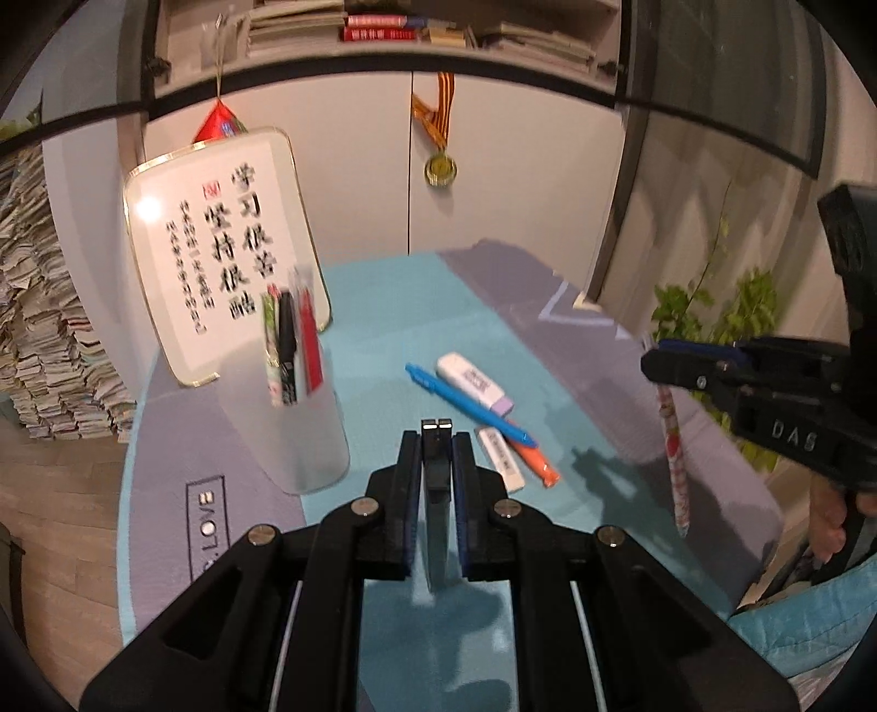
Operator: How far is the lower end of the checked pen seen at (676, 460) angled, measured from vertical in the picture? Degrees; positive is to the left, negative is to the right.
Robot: -8
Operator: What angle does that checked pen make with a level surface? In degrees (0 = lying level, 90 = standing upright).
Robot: 41°
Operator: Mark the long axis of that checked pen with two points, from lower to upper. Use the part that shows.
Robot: (683, 537) and (662, 384)
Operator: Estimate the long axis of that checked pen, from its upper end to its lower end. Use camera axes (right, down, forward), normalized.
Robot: [0.33, 0.94, -0.03]
